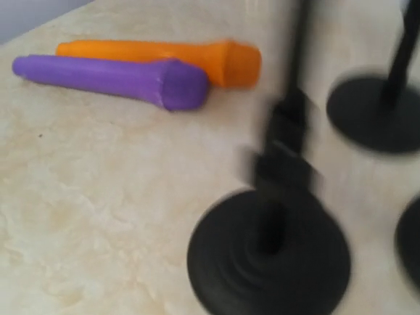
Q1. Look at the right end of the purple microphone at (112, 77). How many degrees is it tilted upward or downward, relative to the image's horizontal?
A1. 7° down

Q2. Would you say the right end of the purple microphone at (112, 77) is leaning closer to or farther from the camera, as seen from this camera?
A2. Closer

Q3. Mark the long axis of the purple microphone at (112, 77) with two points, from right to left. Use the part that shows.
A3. (208, 91) and (12, 66)

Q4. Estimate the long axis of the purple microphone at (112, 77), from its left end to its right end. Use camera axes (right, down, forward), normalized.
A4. [0.92, 0.20, -0.34]

